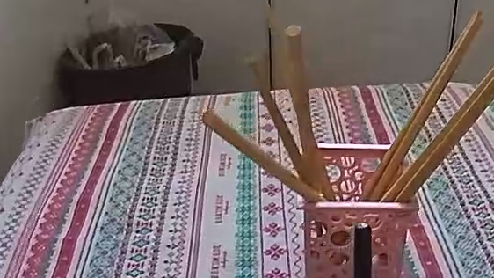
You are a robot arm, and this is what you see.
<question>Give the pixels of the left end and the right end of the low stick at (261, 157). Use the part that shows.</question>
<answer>(201, 114) and (320, 201)</answer>
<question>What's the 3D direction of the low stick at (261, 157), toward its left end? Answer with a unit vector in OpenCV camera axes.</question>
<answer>[-0.55, -0.41, -0.73]</answer>
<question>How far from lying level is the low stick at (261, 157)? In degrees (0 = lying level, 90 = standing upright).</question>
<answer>48°.</answer>
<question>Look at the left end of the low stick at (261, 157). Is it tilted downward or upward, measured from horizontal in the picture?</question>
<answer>Up.</answer>
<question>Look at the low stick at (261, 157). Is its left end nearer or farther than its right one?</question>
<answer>Nearer.</answer>
